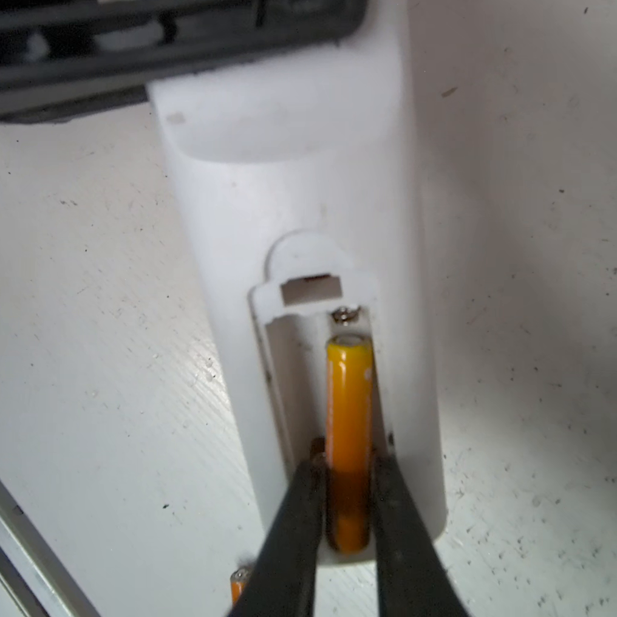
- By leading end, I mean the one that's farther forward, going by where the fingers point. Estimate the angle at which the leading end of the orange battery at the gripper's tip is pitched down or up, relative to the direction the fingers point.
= 68° up
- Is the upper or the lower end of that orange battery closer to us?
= the upper end
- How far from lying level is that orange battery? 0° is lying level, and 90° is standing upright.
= 11°
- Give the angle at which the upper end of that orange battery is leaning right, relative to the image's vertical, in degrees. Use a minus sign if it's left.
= 1
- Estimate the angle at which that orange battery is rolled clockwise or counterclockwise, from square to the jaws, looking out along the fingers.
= 1° clockwise
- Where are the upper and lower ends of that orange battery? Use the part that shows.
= <352, 334> and <347, 552>
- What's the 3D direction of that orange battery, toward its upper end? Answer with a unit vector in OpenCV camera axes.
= (0.01, -0.98, -0.22)
